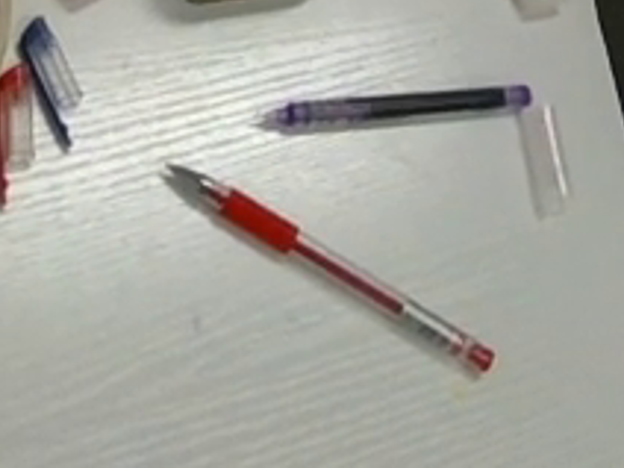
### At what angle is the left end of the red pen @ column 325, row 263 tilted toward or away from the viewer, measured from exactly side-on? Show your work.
Ends: left column 168, row 166; right column 492, row 365
Axis, right to left (right, down, forward): [-0.85, -0.49, -0.21]
Result: Toward by 14 deg.

